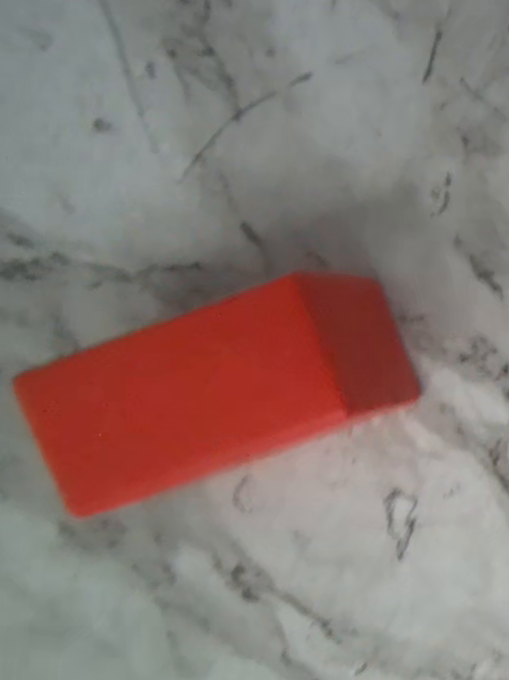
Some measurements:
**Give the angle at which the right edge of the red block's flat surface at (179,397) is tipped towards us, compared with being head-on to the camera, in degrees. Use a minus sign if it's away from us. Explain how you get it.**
Normal (right, down, forward): x=-0.59, y=0.07, z=-0.80
Result: 40

